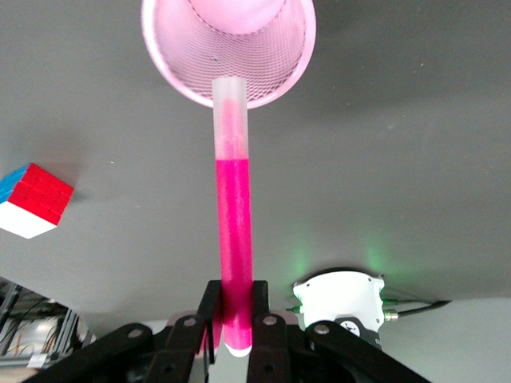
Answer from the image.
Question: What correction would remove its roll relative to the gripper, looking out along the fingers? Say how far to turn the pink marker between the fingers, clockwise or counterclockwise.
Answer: turn it clockwise by 1 deg

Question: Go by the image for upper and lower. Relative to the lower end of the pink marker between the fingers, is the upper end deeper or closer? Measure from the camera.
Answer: closer

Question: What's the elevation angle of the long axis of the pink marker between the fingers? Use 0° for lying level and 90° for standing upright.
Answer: 45 deg

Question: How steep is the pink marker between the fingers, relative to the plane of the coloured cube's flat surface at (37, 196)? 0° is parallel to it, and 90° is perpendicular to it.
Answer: 19 deg

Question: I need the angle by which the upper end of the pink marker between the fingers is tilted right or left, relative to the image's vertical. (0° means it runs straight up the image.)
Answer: left by 3 deg

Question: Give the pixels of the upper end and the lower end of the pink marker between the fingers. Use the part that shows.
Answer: (228, 77) and (241, 356)

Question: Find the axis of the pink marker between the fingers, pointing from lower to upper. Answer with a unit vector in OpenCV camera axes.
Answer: [-0.04, -0.99, -0.10]

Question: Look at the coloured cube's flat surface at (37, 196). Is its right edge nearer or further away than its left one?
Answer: further away

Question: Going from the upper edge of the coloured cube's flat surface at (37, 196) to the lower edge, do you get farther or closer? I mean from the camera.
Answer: closer

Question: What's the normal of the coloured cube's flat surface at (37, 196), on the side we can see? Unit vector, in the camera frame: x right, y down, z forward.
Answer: [0.86, -0.31, -0.40]

